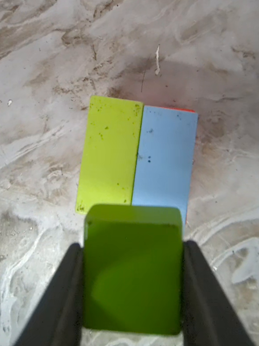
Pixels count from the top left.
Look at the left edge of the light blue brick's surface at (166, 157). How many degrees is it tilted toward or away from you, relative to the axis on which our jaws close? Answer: 8 degrees away
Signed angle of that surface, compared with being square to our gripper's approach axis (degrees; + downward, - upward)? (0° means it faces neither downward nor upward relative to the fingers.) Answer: -31
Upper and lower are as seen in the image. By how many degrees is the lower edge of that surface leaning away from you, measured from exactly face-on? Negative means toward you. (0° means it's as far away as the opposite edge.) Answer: 8
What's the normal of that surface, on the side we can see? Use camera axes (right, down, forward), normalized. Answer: x=-0.14, y=0.18, z=-0.97
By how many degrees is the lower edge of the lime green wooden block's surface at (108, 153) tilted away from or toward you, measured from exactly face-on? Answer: 7 degrees away
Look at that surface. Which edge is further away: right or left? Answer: Left
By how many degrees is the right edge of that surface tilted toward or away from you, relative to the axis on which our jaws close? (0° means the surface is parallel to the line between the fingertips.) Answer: 8 degrees toward
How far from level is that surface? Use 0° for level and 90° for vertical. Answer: 1 degree
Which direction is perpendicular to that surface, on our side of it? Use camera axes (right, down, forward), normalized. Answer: x=-0.14, y=0.18, z=-0.97
